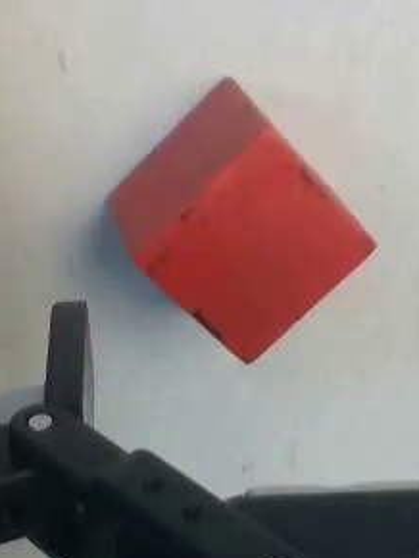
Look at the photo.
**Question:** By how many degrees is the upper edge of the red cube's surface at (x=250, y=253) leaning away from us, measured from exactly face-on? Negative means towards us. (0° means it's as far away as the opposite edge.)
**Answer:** -22

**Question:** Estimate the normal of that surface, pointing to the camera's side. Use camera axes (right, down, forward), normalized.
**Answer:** [0.20, 0.38, -0.90]

